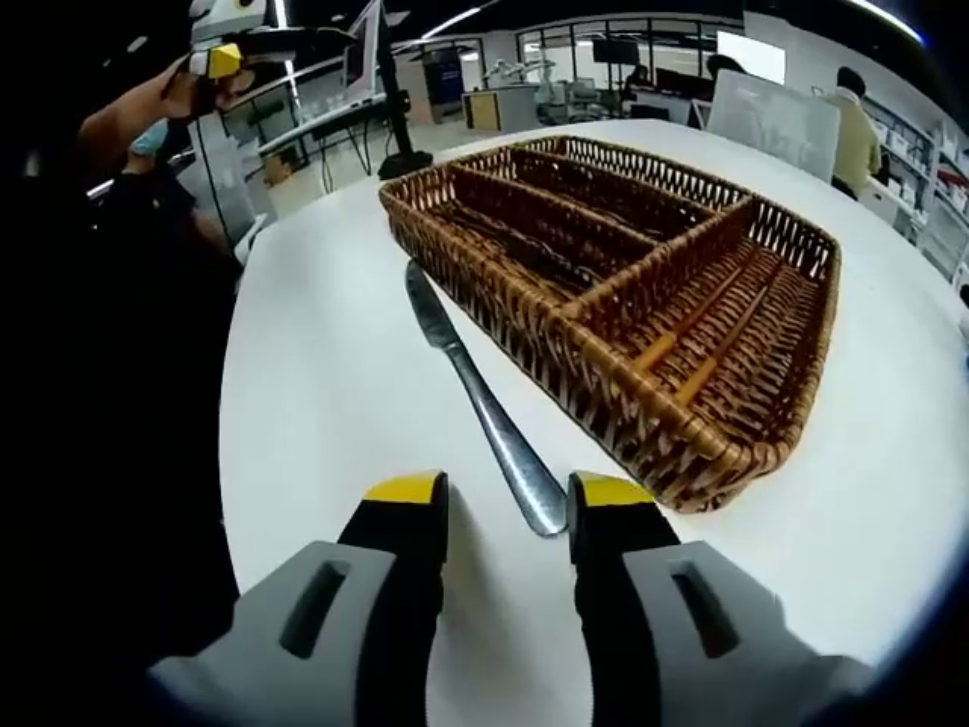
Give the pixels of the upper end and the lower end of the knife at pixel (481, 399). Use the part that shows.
(405, 264) and (563, 530)
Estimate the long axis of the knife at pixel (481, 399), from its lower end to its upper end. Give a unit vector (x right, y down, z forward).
[-0.43, -0.65, 0.62]
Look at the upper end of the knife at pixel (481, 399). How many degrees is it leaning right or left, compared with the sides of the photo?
Left by 31°
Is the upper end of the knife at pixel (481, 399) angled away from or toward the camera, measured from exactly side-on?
Away
